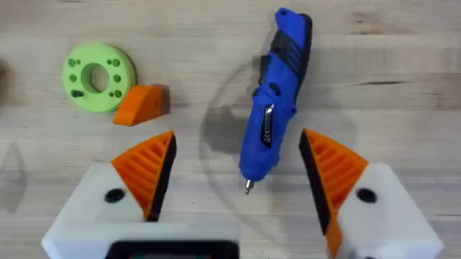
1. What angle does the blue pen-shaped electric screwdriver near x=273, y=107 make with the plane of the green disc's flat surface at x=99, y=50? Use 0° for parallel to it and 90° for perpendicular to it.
3°.
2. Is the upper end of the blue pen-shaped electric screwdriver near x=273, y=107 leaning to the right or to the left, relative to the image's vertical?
To the right.
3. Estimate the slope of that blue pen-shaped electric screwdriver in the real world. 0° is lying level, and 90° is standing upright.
3°.
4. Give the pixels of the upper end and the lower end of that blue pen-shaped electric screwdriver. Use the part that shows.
x=301, y=11 and x=246, y=195
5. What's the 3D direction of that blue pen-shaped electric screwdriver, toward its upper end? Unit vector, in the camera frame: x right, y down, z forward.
[0.27, -0.95, -0.13]
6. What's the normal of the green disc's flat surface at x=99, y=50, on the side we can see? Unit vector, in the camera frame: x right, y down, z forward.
[-0.09, 0.17, -0.98]
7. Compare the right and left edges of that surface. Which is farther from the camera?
The left edge.
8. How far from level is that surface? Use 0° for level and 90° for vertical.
1°.
